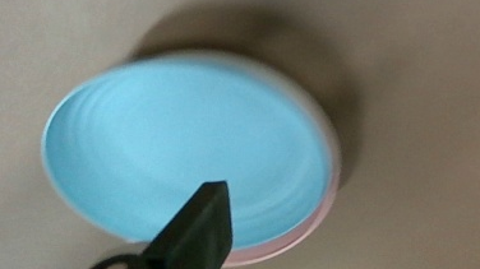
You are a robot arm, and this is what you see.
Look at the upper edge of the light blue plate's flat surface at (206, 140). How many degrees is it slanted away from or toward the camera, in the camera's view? 39° toward the camera
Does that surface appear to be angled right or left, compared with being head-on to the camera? left
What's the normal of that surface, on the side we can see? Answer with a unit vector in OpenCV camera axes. (-0.24, 0.60, -0.76)
